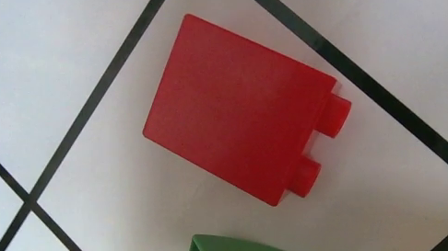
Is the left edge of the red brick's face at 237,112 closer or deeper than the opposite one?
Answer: deeper
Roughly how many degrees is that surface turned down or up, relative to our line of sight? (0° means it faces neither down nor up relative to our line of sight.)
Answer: 2° down
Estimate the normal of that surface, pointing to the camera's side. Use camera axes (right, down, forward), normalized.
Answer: (-0.38, 0.06, -0.92)
